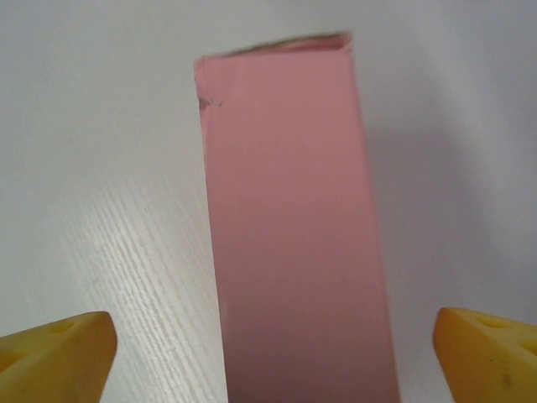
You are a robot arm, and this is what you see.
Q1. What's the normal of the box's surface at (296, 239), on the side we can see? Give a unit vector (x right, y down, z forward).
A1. (-0.06, -0.09, -0.99)

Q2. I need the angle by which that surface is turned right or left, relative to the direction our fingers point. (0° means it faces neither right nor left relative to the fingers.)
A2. 3 degrees left

